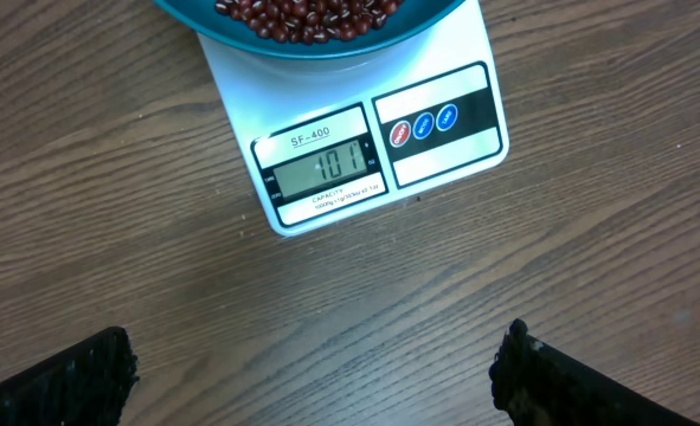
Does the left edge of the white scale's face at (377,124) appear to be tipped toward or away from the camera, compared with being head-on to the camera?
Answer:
Toward
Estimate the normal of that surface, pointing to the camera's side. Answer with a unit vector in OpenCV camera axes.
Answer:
[0.13, 0.25, -0.96]
